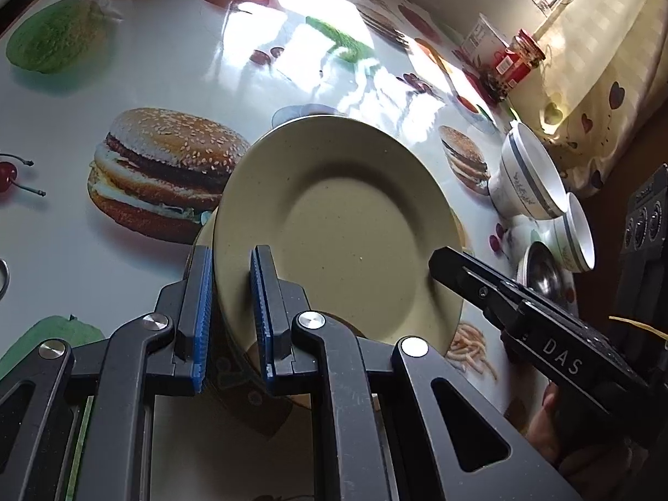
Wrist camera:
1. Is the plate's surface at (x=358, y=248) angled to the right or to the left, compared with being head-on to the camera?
to the right
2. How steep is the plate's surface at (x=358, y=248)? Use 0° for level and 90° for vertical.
7°
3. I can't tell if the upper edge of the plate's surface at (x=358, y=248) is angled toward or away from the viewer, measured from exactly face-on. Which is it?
away from the viewer
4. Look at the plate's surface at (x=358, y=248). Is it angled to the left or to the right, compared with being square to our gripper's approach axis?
to the right
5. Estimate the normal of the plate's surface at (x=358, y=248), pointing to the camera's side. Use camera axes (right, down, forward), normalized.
x=0.54, y=-0.20, z=-0.82
